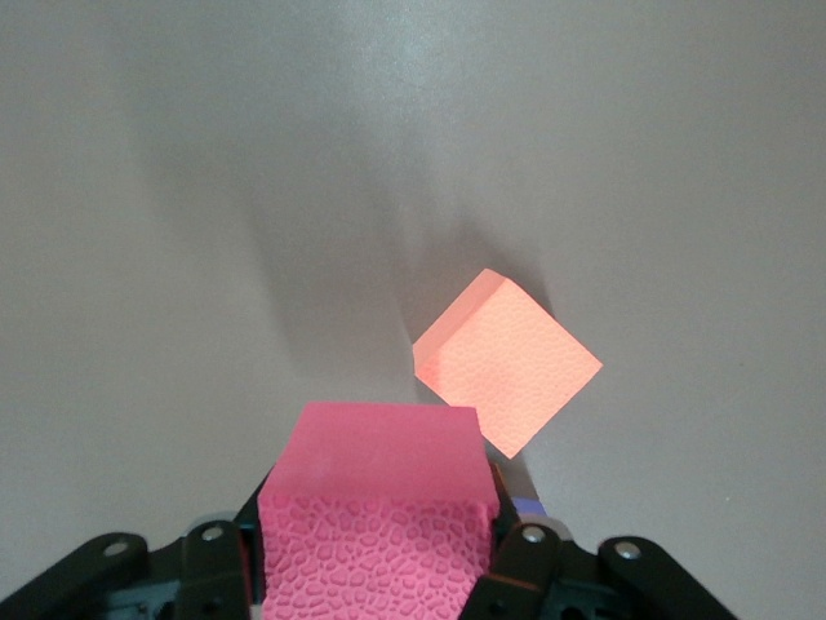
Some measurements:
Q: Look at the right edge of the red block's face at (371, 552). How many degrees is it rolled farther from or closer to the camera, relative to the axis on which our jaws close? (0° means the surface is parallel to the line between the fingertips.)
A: 1° farther from the camera
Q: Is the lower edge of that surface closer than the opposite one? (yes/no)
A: no
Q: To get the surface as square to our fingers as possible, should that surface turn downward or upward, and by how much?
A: turn it 5° upward
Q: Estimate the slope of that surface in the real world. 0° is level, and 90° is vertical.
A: 2°
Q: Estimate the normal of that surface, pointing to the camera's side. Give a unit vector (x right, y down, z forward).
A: x=0.00, y=0.17, z=-0.99
